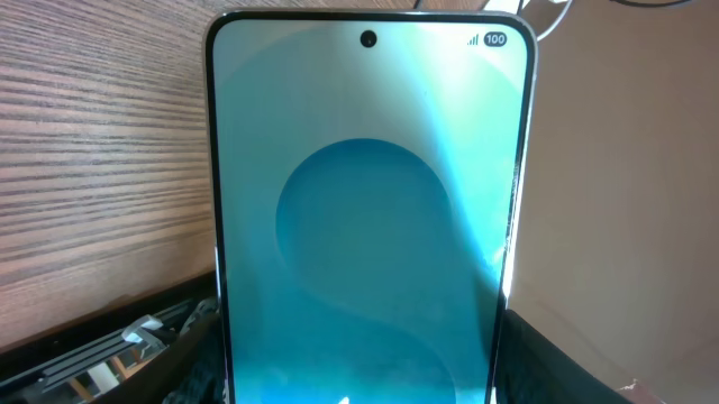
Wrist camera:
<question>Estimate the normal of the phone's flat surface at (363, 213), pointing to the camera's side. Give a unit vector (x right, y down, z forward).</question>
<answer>(0.02, 0.22, -0.98)</answer>
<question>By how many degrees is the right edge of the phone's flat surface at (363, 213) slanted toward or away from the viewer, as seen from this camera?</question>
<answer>2 deg away</answer>
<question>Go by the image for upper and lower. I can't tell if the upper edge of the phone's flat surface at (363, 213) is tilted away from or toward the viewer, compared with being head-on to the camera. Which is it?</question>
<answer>toward</answer>
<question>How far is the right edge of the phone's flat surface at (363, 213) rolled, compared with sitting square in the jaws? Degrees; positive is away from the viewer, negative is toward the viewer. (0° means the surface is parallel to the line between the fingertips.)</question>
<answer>2</answer>
